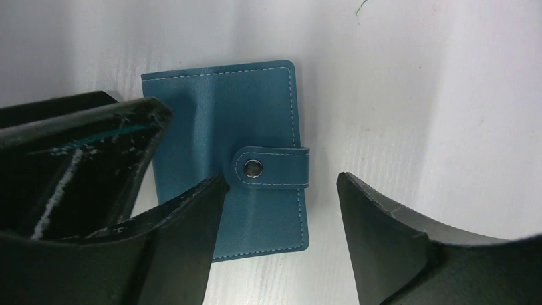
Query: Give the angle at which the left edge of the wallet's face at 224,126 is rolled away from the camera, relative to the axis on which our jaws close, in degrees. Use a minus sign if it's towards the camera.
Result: -6
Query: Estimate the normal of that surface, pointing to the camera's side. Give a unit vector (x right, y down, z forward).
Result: (0.06, 0.20, -0.98)
